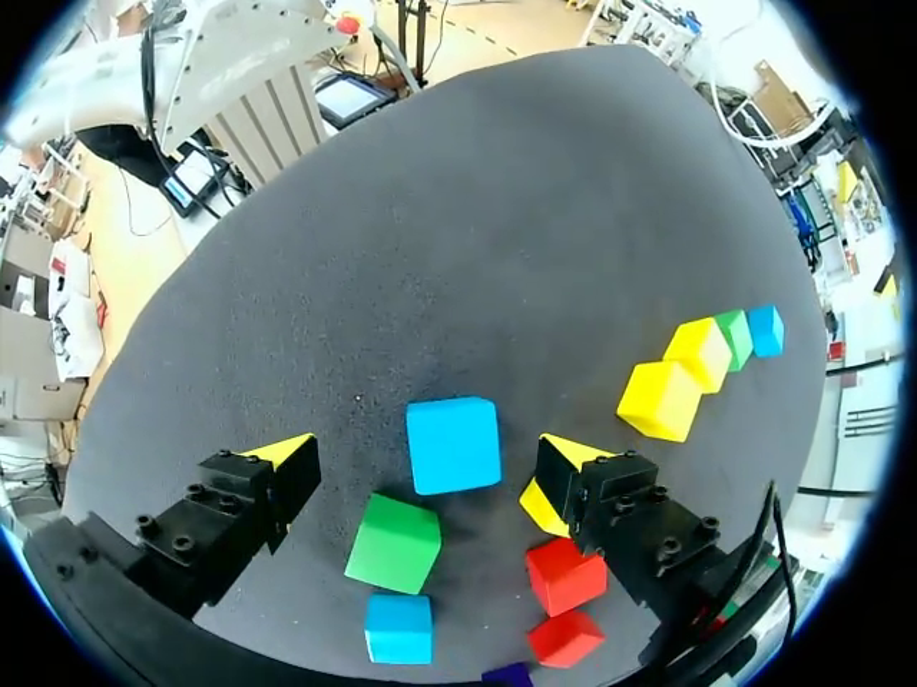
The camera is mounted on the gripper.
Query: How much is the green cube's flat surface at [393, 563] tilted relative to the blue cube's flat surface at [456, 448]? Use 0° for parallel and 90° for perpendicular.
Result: 2°.
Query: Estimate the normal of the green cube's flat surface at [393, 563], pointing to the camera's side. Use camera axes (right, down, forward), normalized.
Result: x=0.12, y=-0.11, z=-0.99
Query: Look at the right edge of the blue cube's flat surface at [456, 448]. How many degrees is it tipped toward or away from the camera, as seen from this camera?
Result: Away from the camera by 5°.
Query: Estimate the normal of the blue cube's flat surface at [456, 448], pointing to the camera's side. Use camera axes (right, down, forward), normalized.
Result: x=0.09, y=-0.10, z=-0.99
